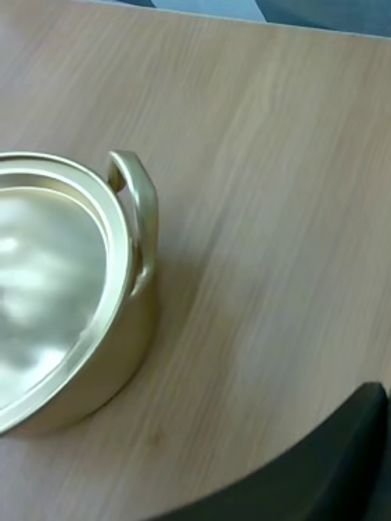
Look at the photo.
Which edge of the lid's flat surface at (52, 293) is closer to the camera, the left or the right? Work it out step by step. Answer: Normal (right, down, forward): [-0.38, -0.37, -0.85]
Result: The right edge.
